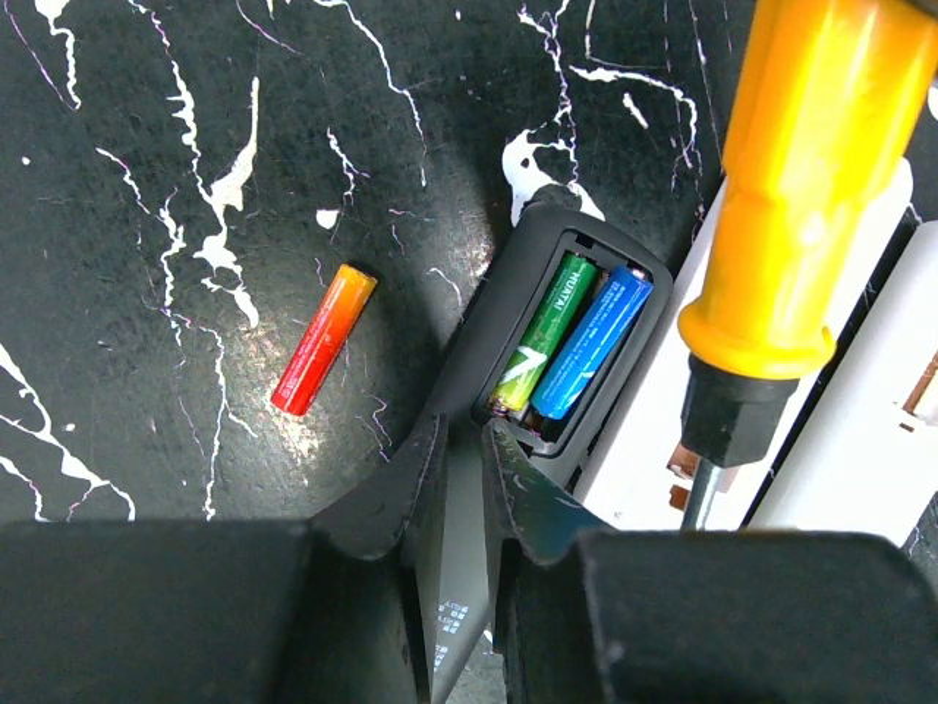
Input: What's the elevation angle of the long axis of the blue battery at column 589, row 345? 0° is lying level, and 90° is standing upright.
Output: 5°
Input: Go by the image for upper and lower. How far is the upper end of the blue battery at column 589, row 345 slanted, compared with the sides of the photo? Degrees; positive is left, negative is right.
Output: -34
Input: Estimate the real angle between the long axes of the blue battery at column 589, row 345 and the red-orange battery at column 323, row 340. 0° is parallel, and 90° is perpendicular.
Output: 3°
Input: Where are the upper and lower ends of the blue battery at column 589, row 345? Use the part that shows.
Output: column 638, row 273 and column 542, row 415
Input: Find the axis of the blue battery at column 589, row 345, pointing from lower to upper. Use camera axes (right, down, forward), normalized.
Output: x=0.53, y=-0.83, z=-0.17
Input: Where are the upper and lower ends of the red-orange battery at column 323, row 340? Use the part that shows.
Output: column 360, row 270 and column 286, row 412
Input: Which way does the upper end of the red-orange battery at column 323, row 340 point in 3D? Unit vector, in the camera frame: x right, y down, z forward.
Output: x=0.49, y=-0.86, z=-0.14
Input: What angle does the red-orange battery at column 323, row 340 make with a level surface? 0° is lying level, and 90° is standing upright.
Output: 3°
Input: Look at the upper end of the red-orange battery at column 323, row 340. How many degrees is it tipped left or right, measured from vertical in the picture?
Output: Right by 28°
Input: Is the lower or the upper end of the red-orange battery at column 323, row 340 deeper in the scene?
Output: The lower end
